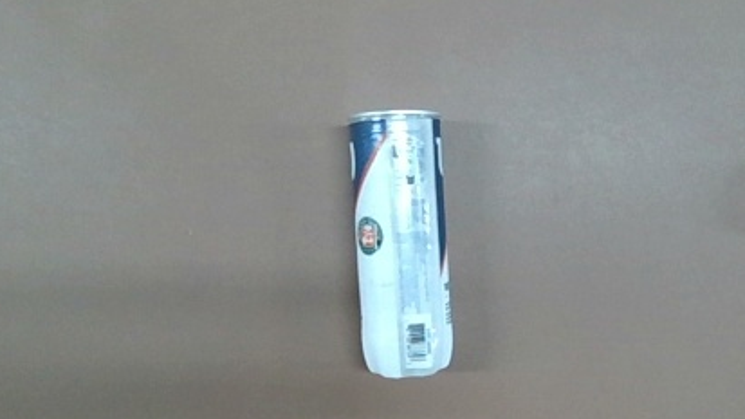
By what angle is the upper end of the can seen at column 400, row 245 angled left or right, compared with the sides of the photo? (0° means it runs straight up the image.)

4 degrees left

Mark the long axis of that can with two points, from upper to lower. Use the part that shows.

column 390, row 110 and column 409, row 376

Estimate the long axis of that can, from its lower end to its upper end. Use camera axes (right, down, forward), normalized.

(-0.07, -1.00, 0.02)

